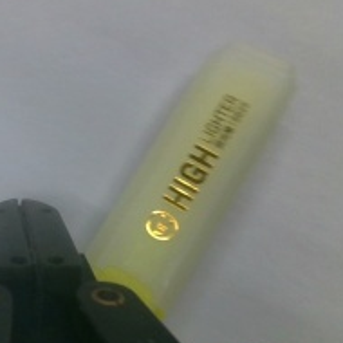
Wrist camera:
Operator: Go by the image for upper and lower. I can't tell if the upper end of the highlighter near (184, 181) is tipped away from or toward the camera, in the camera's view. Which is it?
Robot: Away.
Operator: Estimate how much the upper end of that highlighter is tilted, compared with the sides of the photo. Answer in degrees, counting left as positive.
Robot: -31
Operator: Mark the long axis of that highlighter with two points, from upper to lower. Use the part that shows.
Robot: (263, 50) and (117, 291)
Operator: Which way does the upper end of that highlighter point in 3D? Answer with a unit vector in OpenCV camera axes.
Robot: x=0.43, y=-0.78, z=0.45
